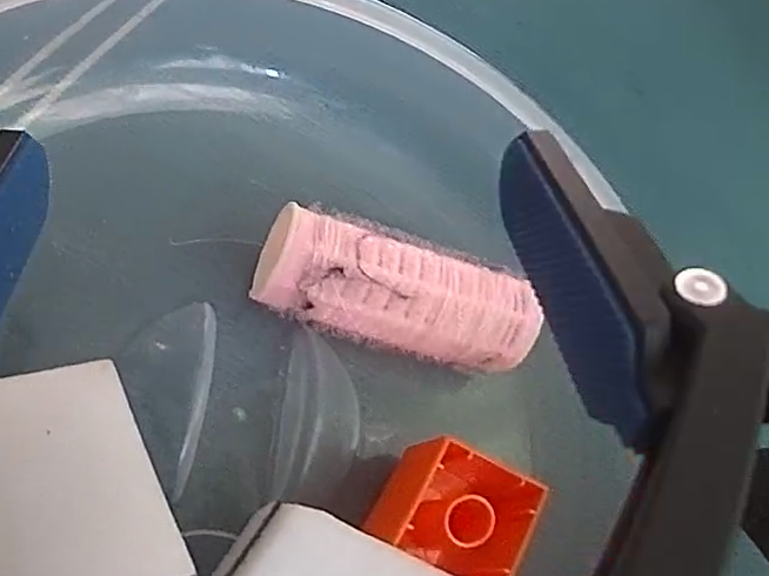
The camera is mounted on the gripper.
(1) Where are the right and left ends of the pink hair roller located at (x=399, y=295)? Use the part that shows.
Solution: (x=539, y=335) and (x=262, y=248)
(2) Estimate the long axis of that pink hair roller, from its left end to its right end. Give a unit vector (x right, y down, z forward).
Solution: (0.88, 0.31, 0.36)
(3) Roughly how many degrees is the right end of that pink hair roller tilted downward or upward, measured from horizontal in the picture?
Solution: downward by 18°
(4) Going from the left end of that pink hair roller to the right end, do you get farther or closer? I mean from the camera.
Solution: farther
